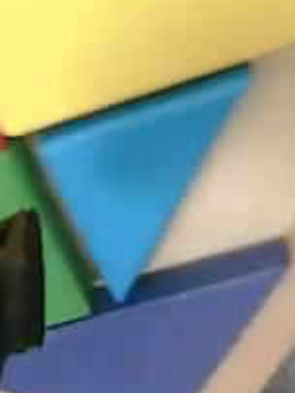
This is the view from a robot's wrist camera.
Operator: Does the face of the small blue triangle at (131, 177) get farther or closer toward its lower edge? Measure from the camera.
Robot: farther
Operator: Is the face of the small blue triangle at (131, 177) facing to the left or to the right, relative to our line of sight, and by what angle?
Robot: to the right by 3°
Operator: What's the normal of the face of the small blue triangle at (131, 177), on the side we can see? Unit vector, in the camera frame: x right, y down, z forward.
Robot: x=0.06, y=0.60, z=-0.79
